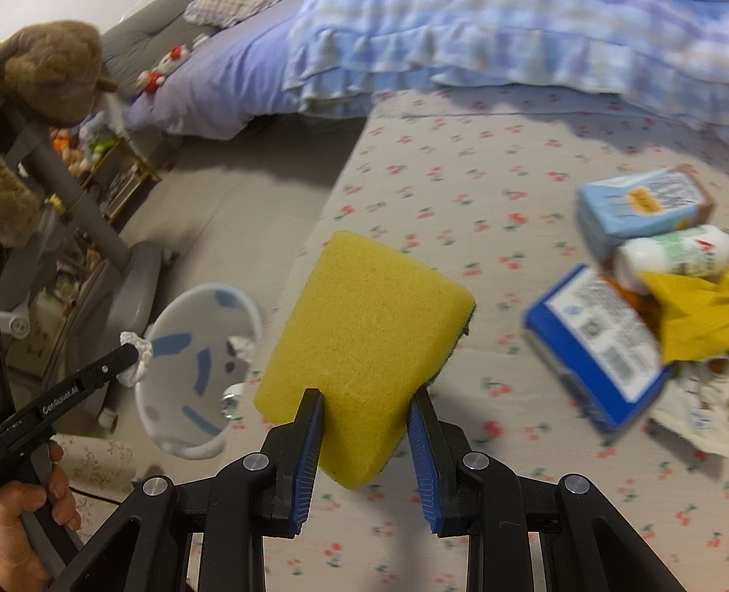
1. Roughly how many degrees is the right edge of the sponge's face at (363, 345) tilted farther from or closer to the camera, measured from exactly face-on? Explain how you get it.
Normal (right, down, forward): x=-0.34, y=-0.16, z=-0.93
Result: 20° closer
